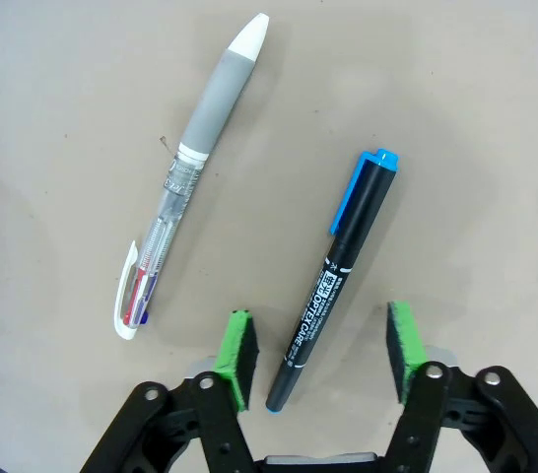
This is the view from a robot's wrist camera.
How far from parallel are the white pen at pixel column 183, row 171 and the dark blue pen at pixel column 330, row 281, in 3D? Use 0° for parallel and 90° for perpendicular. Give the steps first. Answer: Ends: upper column 265, row 14; lower column 123, row 338
Axis, lower to upper (right, down, forward): (0.45, -0.81, -0.37)
Other ends: upper column 385, row 149; lower column 272, row 411
Other axis, lower to upper: (0.29, -0.88, -0.37)
Result: 10°
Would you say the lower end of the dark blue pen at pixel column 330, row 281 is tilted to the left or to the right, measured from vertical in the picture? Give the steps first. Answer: Ends: lower column 272, row 411; upper column 385, row 149
Result: Left
